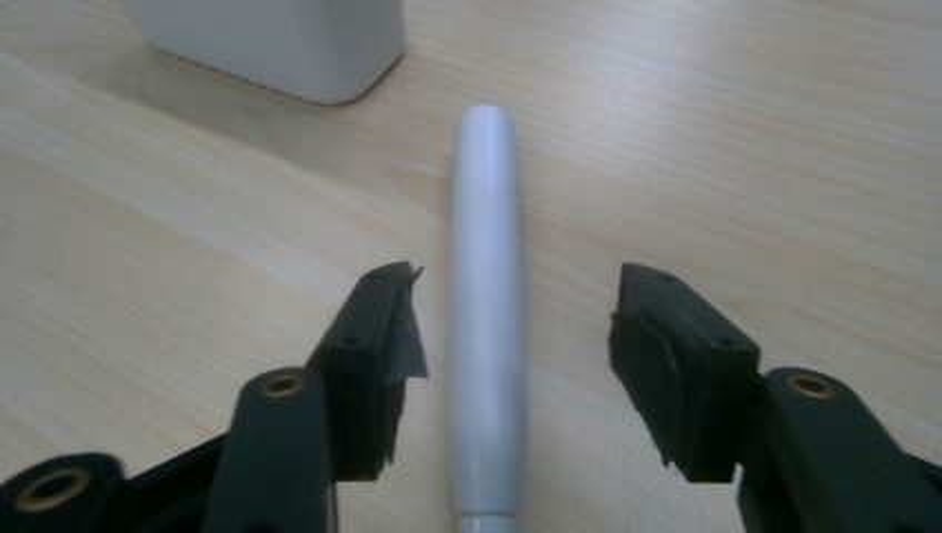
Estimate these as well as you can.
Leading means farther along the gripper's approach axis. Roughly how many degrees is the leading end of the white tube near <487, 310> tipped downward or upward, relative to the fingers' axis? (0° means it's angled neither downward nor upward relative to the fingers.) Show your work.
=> Ends: upper <488, 105>; lower <486, 532>
Axis, lower to upper (right, down, forward): [0.02, -0.86, 0.50]
Fingers: [-0.01, -0.31, 0.95]
Result: up by 42°
